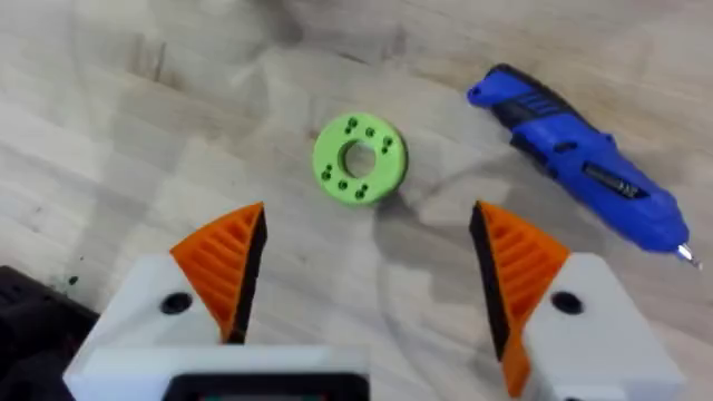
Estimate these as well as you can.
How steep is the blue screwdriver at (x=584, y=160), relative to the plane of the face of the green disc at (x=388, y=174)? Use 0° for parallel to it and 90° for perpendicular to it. 4 deg.
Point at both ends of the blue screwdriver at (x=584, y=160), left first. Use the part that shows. (x=487, y=70) and (x=701, y=267)
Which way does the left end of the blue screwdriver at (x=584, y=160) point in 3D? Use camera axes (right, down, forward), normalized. [-0.66, -0.73, 0.20]
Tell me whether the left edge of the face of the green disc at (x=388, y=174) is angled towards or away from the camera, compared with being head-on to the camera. Away.
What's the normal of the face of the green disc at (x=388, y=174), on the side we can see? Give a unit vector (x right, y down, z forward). [-0.26, 0.05, -0.97]
